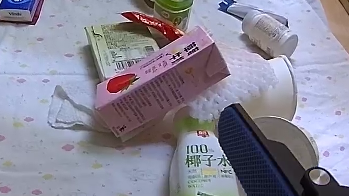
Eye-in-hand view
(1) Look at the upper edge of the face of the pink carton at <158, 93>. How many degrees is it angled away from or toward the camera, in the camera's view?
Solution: 29° toward
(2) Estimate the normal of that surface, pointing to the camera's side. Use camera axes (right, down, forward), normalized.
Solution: x=0.21, y=0.48, z=-0.85
